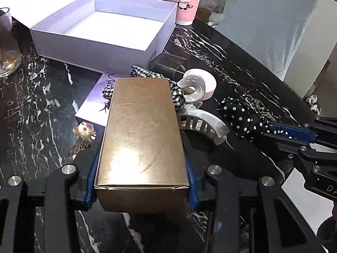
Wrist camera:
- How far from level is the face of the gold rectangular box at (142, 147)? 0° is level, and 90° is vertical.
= 12 degrees
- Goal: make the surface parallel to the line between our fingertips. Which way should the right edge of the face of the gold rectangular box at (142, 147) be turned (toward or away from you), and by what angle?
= 0 degrees
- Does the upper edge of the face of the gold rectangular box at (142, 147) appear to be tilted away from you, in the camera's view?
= yep
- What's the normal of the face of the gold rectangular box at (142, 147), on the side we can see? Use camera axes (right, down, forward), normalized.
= (0.10, -0.71, -0.70)
